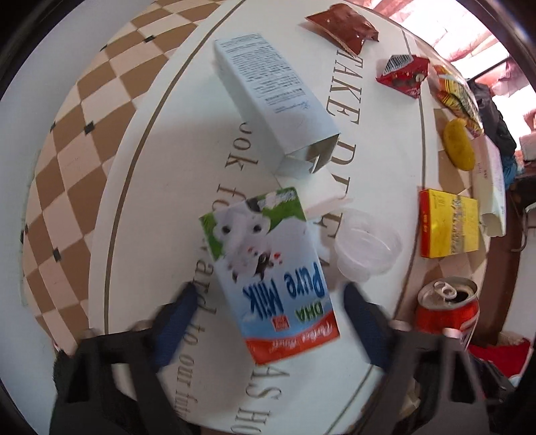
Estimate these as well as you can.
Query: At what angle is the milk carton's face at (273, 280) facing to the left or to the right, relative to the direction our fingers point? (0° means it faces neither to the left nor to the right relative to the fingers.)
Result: right by 3°
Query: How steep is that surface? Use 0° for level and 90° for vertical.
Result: 2°
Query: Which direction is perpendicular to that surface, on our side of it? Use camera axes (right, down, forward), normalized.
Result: (0.06, -0.07, -1.00)
